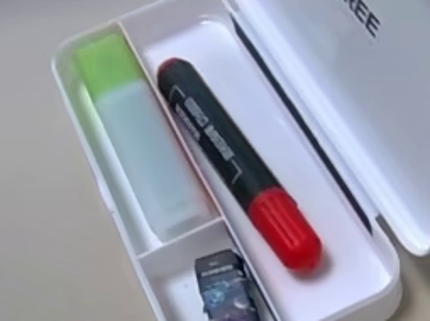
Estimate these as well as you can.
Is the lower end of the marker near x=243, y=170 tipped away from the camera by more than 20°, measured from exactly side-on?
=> no
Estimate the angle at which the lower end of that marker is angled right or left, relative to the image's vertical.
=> 36° right
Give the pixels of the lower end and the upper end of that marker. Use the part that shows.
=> x=314, y=268 and x=164, y=63
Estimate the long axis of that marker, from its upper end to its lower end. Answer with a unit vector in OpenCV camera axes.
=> [0.44, 0.59, -0.68]
